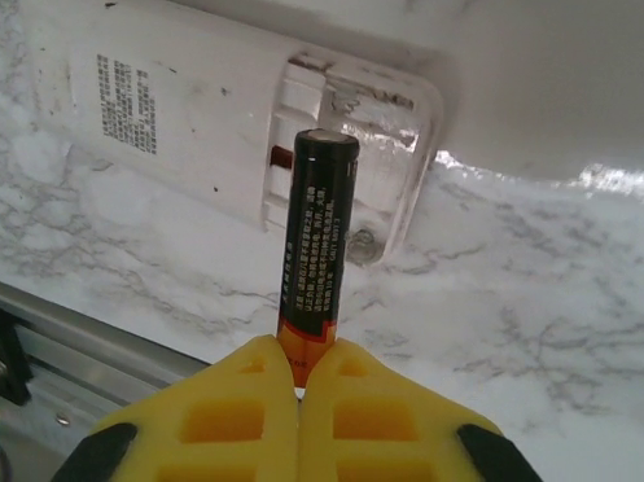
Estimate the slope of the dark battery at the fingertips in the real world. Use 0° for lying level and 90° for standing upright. 14°
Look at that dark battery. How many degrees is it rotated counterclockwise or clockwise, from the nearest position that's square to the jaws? Clockwise by 6°
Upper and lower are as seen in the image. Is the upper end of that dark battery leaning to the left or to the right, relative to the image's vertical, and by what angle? To the right by 7°
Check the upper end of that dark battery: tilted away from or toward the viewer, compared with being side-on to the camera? Toward the viewer
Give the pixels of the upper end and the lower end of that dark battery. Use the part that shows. (329, 129) and (298, 386)
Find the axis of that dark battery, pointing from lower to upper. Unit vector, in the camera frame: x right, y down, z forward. [0.12, -0.92, -0.37]
